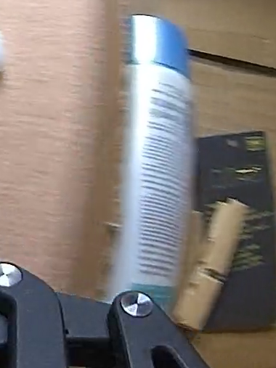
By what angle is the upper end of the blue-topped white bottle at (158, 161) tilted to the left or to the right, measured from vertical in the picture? 3° right
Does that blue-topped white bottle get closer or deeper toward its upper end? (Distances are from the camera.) deeper
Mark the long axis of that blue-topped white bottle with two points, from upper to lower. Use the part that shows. (153, 13) and (140, 307)
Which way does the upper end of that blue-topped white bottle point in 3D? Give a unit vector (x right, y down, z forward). [0.05, -0.96, 0.28]
